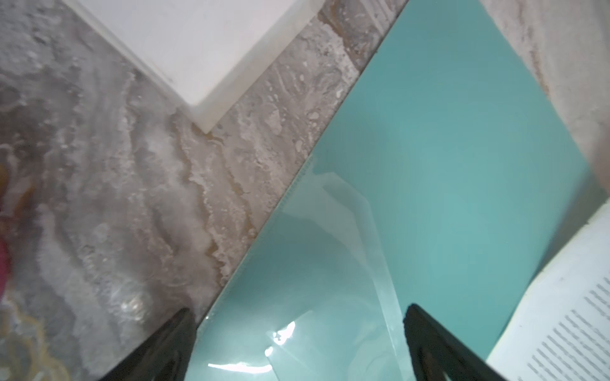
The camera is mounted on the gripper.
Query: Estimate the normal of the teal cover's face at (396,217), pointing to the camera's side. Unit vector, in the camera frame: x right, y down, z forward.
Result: x=0.31, y=0.02, z=-0.95
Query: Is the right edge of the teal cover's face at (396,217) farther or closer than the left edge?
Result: Farther.
